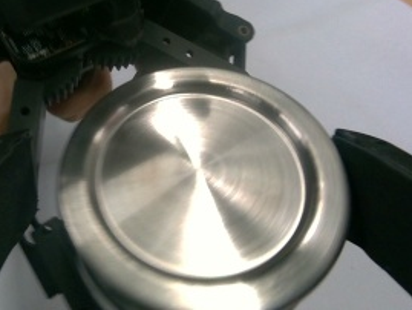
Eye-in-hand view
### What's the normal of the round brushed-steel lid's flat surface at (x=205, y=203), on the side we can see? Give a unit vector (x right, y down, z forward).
[0.16, -0.40, -0.90]

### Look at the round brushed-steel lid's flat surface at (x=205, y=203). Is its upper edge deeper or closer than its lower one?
Deeper

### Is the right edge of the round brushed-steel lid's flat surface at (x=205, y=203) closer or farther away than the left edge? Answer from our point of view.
Farther away

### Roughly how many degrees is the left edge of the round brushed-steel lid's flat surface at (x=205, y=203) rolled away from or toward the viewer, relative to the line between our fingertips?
0 degrees

